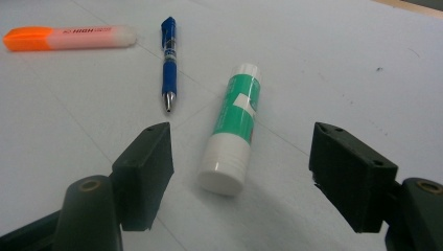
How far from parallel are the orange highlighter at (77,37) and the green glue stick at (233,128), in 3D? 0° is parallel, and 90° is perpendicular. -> 73 degrees
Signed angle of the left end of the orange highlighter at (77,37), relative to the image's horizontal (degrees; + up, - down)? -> -1
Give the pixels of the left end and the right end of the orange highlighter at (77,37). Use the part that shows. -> (2,39) and (135,36)
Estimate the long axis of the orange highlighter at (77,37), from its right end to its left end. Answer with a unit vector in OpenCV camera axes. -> x=-1.00, y=0.05, z=-0.07
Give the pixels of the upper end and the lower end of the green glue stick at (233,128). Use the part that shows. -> (249,63) and (217,193)
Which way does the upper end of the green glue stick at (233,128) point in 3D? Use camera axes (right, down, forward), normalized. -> x=0.22, y=-0.74, z=0.63
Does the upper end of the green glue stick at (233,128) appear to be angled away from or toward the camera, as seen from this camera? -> away from the camera
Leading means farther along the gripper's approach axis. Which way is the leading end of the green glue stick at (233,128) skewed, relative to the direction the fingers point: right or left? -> right
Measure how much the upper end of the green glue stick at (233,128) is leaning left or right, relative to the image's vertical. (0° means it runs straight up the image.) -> 14 degrees right
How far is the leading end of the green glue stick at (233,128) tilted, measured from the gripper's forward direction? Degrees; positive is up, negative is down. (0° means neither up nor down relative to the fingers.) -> 32
